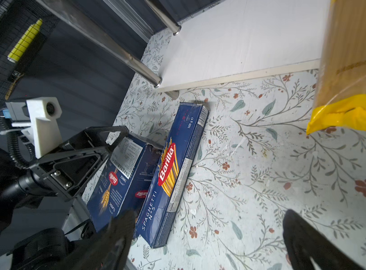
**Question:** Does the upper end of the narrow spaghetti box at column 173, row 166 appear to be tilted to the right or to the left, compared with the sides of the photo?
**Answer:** right

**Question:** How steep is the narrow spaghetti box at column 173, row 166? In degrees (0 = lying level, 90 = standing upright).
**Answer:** 0 degrees

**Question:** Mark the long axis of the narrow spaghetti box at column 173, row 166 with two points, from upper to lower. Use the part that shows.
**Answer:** column 195, row 102 and column 146, row 246

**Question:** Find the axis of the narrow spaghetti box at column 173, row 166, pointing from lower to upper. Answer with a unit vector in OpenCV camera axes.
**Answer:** (0.33, -0.93, 0.14)

